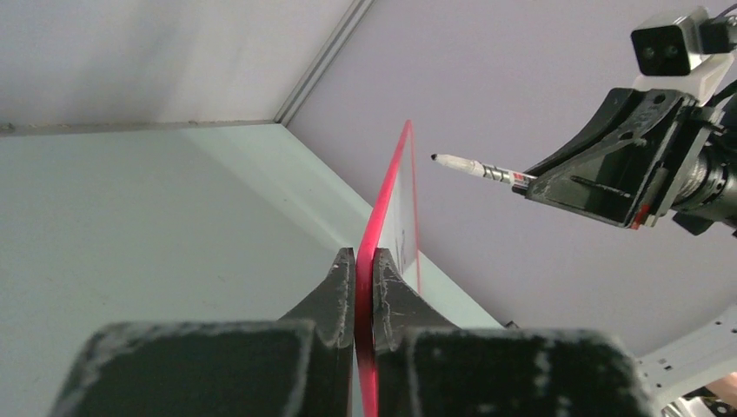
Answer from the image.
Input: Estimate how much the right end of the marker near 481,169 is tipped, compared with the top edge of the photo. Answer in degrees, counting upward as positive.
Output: -15
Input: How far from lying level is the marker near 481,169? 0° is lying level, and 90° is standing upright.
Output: 20°
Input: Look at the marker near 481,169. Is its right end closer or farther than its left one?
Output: farther
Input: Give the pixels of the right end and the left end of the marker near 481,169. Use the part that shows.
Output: 533,183 and 431,156
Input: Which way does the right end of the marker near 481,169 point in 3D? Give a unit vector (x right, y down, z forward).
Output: [0.94, 0.19, 0.28]
